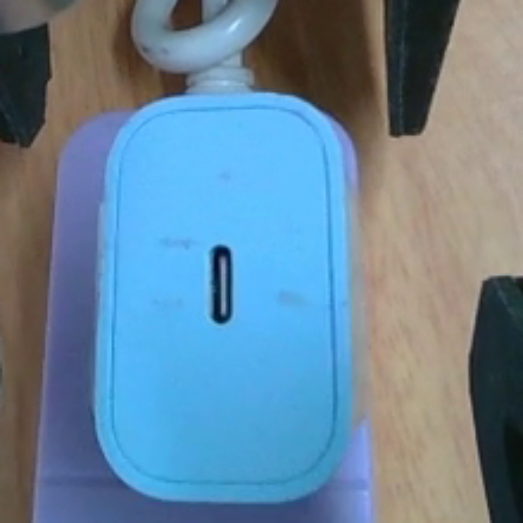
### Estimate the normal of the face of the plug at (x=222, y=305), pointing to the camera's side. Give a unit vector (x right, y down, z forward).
x=-0.13, y=-0.09, z=-0.99

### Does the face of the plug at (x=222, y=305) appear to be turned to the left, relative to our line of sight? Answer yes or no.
Yes

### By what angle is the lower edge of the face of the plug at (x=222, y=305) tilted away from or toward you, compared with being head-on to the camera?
3° toward me

